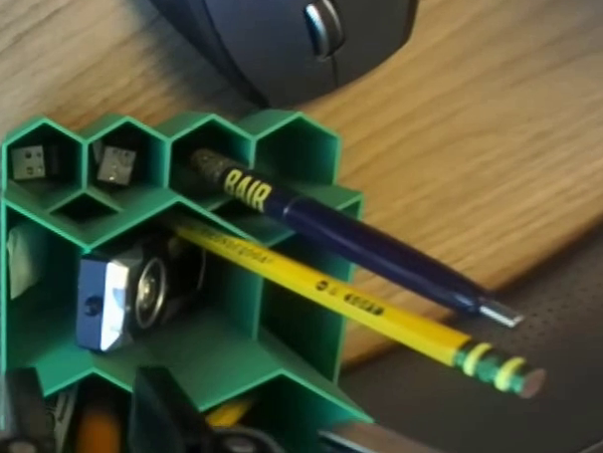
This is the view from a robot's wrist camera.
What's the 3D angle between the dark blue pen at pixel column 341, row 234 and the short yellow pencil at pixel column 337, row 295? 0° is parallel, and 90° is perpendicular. 6 degrees
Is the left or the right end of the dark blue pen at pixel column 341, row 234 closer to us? right
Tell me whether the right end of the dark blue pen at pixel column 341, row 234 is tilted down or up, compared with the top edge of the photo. down
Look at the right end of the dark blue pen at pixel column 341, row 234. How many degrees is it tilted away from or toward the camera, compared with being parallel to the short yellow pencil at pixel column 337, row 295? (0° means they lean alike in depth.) away by 2 degrees
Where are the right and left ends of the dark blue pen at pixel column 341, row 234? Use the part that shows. column 518, row 323 and column 190, row 157
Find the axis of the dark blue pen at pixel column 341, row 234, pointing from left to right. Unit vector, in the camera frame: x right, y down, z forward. x=0.67, y=0.40, z=-0.63
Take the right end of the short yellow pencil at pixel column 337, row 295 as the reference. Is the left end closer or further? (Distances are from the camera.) further
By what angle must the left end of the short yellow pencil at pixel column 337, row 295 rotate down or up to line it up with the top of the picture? turn it down by 25 degrees
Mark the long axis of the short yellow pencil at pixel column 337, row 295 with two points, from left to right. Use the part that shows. column 170, row 219 and column 539, row 388
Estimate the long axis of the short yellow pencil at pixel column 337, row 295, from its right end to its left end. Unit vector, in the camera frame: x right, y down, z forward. x=-0.69, y=-0.30, z=0.66
